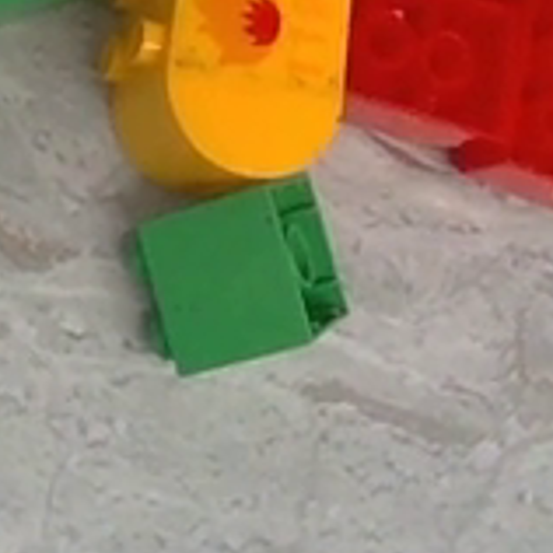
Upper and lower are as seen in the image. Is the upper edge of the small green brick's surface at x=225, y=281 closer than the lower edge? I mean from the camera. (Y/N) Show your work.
Normal (right, down, forward): [-0.31, 0.18, -0.93]
Result: Y

